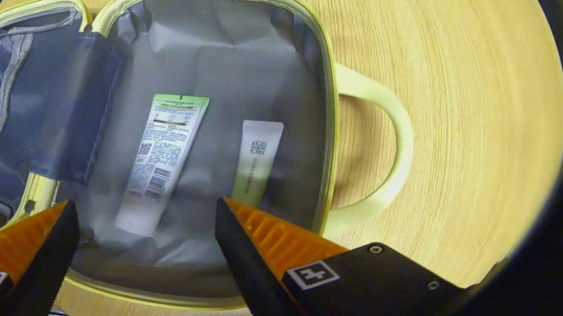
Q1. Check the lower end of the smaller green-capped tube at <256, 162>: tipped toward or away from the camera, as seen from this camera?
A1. toward

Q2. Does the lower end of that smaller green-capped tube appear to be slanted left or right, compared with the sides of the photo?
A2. left

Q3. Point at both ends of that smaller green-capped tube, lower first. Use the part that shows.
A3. <243, 204> and <266, 120>

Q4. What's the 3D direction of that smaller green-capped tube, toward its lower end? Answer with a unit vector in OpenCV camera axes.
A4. [-0.18, 0.97, -0.19]

